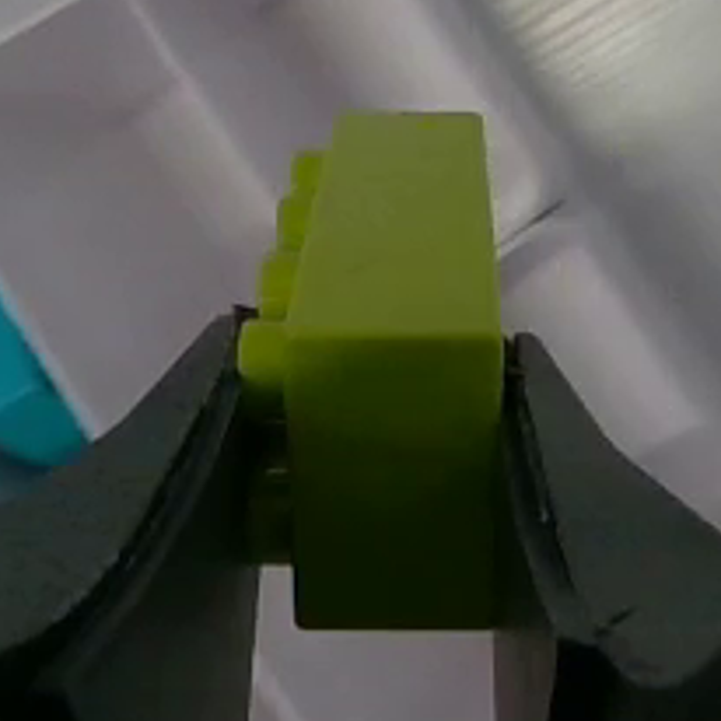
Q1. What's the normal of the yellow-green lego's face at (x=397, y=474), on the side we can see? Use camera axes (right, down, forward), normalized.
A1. (-0.03, 0.37, -0.93)

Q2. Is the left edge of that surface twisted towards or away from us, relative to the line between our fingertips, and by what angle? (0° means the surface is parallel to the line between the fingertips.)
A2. towards by 2°

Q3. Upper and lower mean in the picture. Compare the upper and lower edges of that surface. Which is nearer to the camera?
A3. upper

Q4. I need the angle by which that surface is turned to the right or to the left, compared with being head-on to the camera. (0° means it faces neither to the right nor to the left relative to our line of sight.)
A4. 0°

